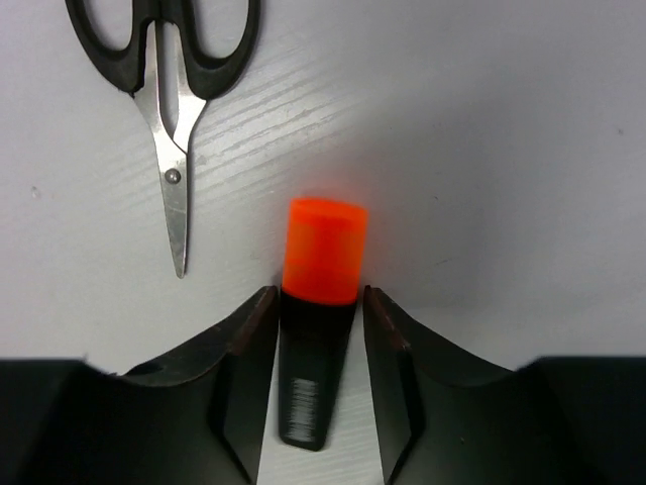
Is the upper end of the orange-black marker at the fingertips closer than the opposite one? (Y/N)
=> Y
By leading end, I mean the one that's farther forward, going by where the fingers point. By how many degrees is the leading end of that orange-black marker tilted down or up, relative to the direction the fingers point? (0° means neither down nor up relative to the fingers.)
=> 63 deg up.
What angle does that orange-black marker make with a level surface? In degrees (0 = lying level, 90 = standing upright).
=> 1 deg.
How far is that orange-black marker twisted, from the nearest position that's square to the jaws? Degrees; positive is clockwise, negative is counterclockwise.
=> 8
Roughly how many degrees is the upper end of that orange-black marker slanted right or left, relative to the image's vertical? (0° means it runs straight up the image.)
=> 7 deg right.
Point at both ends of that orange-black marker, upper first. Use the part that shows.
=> (331, 200) and (300, 448)
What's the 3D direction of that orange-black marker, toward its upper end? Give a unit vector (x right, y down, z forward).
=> [0.11, -0.92, -0.37]
